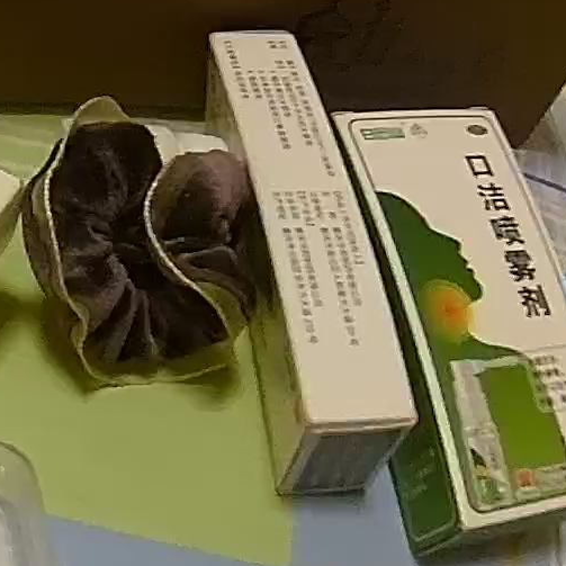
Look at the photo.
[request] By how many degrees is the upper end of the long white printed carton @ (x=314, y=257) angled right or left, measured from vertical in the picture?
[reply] 14 degrees left.
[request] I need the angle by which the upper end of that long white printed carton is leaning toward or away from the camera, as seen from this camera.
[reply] 34 degrees away from the camera.
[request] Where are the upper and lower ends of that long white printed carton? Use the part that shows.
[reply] (x=244, y=27) and (x=361, y=494)
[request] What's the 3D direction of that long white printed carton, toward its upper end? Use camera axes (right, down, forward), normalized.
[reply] x=-0.18, y=-0.85, z=0.50
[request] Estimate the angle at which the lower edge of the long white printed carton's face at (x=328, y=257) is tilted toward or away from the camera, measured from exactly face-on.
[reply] 37 degrees toward the camera.
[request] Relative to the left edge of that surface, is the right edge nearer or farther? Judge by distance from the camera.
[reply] Farther.
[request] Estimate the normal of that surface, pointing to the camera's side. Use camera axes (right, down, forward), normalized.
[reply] x=0.21, y=-0.56, z=-0.80
